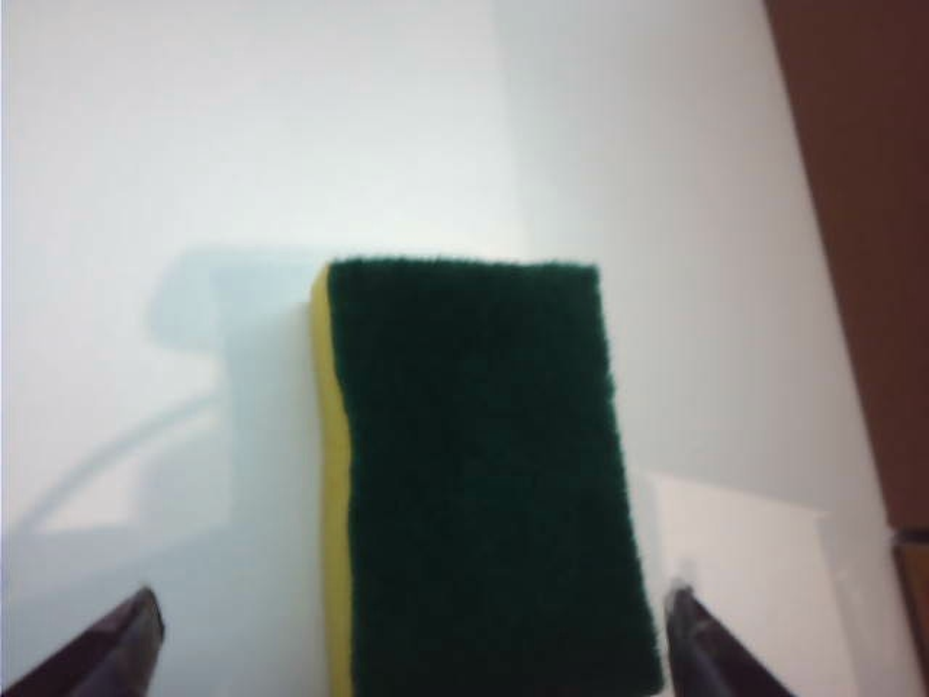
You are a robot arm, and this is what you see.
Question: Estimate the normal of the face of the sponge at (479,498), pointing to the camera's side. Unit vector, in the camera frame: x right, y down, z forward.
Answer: (0.38, -0.23, -0.90)

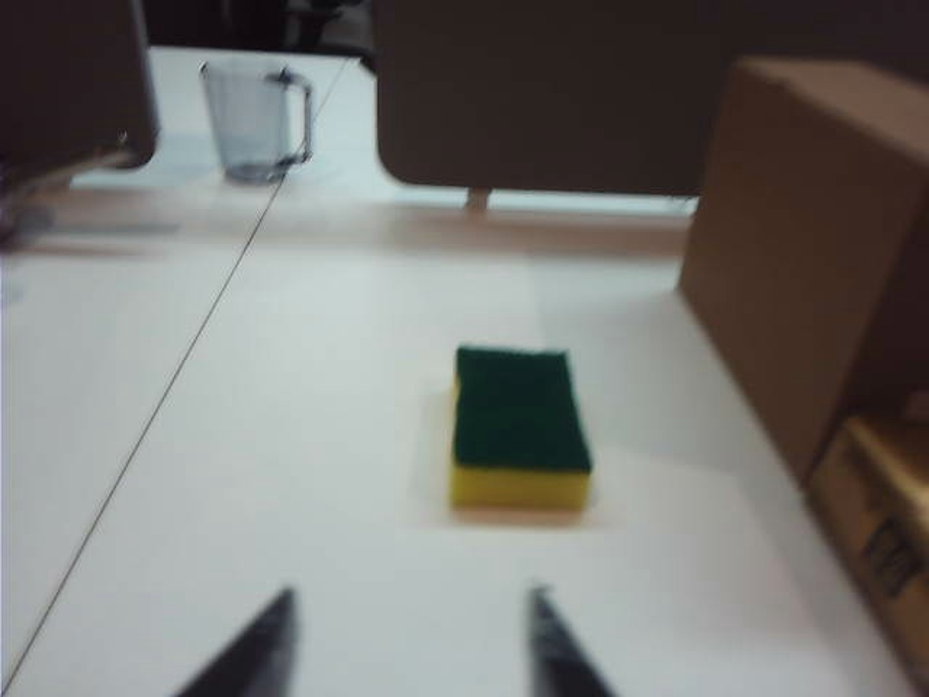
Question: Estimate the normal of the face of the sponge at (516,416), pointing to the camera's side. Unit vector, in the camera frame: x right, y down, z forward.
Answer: (0.06, -0.83, -0.55)

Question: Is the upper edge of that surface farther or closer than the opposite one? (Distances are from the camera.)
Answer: Farther.

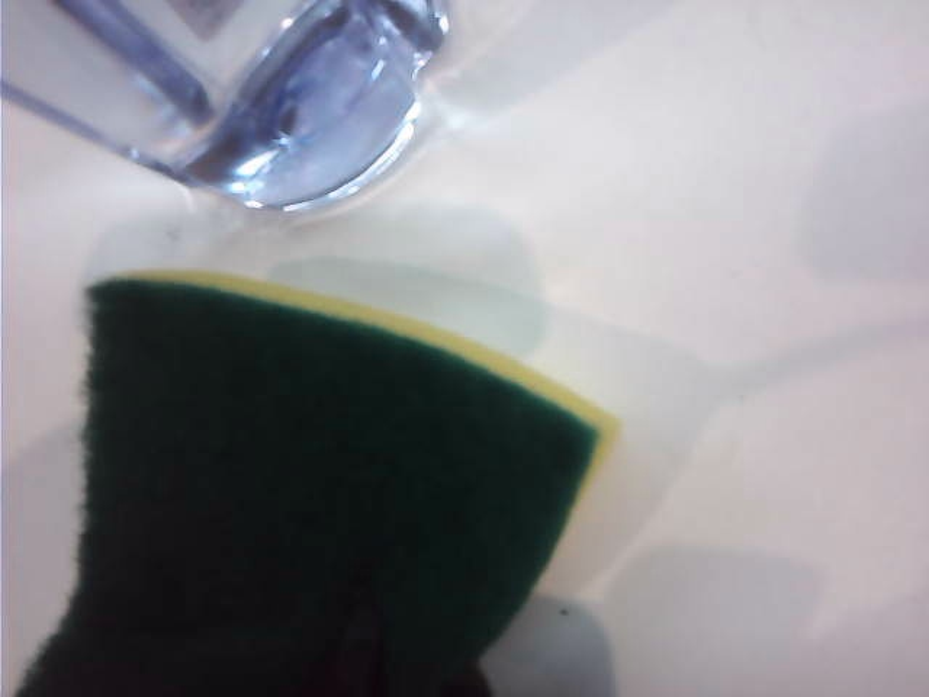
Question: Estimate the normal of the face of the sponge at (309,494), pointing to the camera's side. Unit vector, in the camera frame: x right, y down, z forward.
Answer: (-0.24, -0.13, -0.96)

